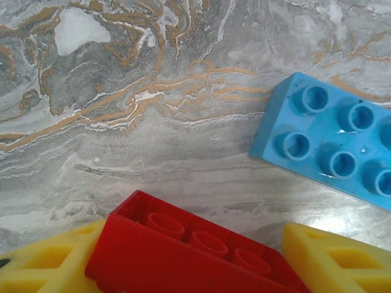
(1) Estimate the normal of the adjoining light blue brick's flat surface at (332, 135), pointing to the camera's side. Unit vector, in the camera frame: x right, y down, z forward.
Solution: [0.01, 0.01, -1.00]
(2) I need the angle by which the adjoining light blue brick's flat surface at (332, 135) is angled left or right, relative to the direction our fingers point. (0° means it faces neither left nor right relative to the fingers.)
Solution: right by 3 degrees
